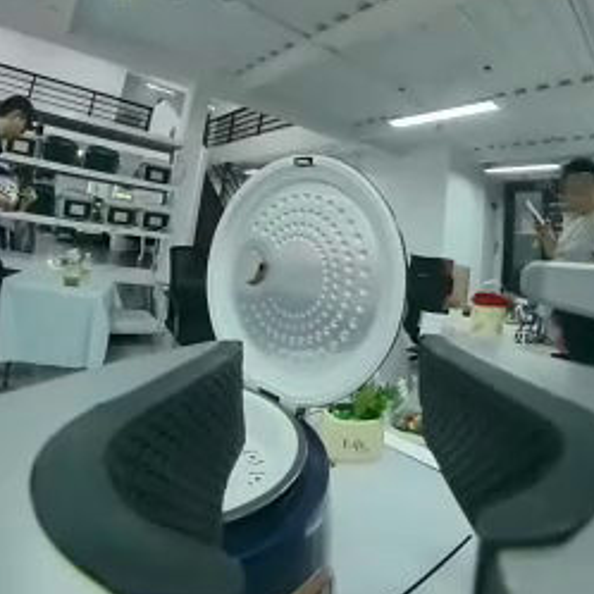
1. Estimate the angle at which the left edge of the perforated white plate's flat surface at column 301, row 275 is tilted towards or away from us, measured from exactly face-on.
away by 38 degrees
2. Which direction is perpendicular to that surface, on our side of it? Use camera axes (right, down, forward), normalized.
(-0.62, 0.03, -0.78)
